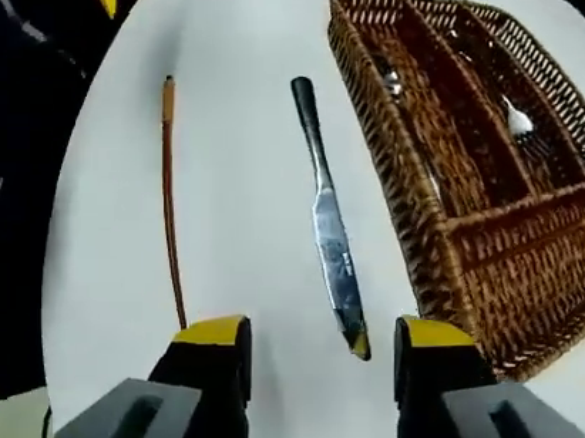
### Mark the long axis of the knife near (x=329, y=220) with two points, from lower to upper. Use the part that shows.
(x=357, y=362) and (x=301, y=76)

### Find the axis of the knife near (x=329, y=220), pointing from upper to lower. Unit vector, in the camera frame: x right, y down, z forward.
x=0.13, y=0.92, z=-0.37

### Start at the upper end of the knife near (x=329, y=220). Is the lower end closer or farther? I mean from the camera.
closer

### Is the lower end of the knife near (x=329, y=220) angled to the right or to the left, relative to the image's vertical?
right

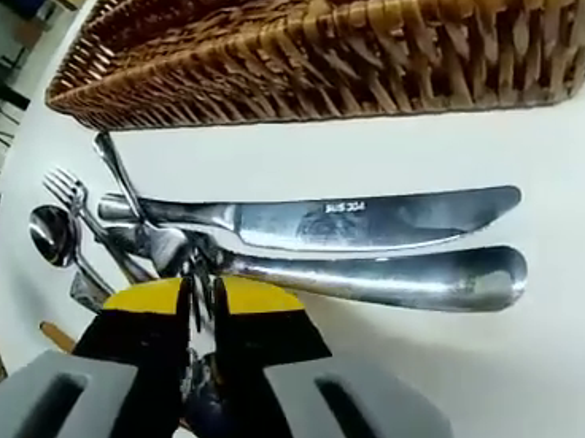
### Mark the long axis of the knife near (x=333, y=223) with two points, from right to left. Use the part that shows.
(x=521, y=209) and (x=141, y=215)

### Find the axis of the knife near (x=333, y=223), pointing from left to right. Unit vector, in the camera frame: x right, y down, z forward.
x=0.87, y=0.02, z=-0.49

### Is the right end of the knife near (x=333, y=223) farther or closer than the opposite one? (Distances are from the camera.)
closer

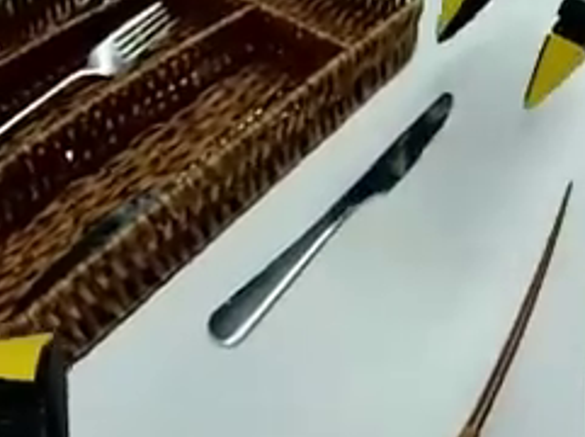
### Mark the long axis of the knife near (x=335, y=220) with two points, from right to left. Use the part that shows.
(x=454, y=99) and (x=212, y=336)

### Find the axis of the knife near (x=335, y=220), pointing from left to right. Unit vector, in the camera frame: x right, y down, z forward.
x=0.67, y=-0.61, z=0.43

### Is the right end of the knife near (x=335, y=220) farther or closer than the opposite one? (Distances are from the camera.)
farther

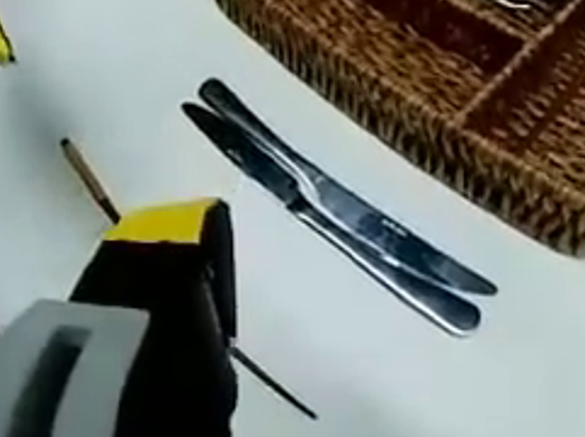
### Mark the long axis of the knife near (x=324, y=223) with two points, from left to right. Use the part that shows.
(x=191, y=96) and (x=473, y=330)

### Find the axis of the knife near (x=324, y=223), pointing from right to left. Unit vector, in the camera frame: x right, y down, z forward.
x=-0.65, y=-0.59, z=0.47

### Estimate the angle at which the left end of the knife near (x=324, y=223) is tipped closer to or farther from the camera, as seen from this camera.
29° farther

